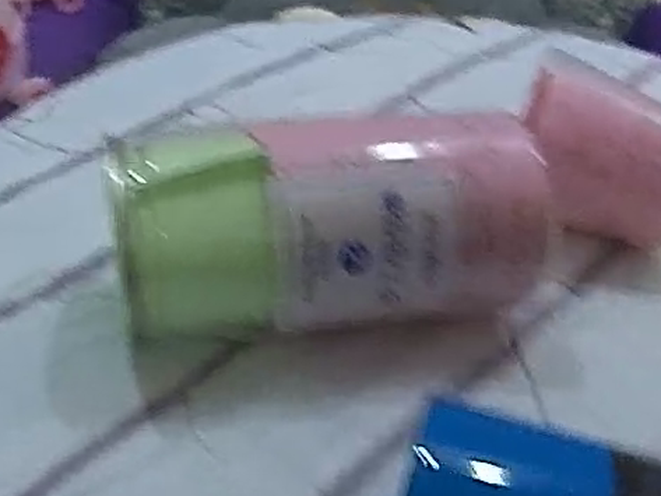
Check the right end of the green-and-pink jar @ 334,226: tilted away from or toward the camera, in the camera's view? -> Away.
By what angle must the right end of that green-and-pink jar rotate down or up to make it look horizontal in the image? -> Turn it down by 5 degrees.
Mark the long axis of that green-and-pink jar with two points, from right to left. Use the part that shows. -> 554,210 and 114,250
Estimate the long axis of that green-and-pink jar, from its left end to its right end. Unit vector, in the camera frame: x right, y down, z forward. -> [0.97, -0.10, 0.22]
